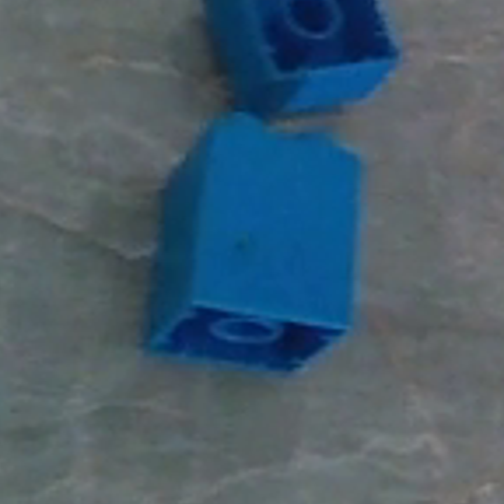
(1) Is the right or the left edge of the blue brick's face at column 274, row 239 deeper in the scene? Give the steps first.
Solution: Normal (right, down, forward): (0.33, -0.35, -0.88)
Result: the right edge
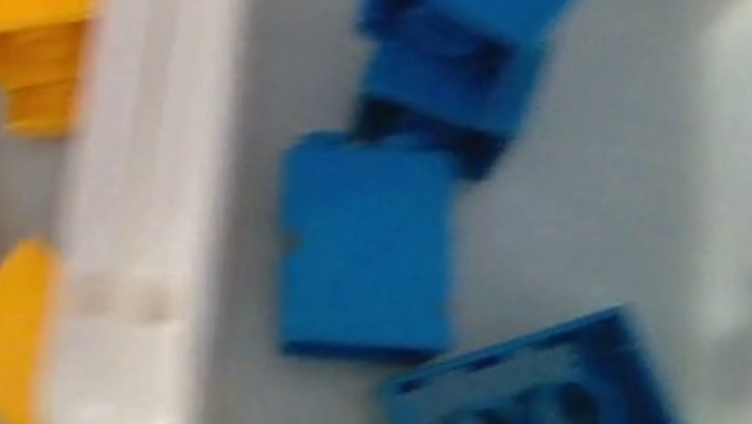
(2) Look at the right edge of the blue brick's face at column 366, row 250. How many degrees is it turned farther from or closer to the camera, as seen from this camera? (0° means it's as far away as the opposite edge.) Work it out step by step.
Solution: Normal (right, down, forward): (0.11, -0.25, -0.96)
Result: 6° farther from the camera
